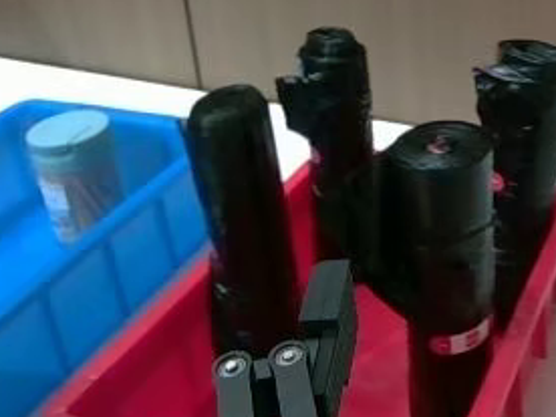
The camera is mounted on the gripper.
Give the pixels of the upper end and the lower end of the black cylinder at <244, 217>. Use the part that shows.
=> <226, 86> and <264, 355>
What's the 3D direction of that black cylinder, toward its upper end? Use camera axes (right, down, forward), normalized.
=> x=-0.13, y=-0.86, z=-0.50
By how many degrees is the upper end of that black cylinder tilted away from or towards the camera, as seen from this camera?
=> towards the camera by 31 degrees
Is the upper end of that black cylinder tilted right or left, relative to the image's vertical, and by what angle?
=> left by 8 degrees
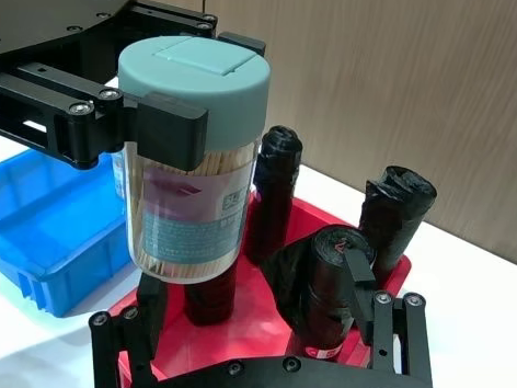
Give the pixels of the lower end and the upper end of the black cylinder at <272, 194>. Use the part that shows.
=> <259, 265> and <285, 126>
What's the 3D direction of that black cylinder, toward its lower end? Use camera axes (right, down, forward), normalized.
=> x=-0.13, y=0.78, z=0.61
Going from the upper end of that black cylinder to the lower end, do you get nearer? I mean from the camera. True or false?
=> false
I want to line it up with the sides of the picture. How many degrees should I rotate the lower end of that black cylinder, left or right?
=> turn it right by 11 degrees
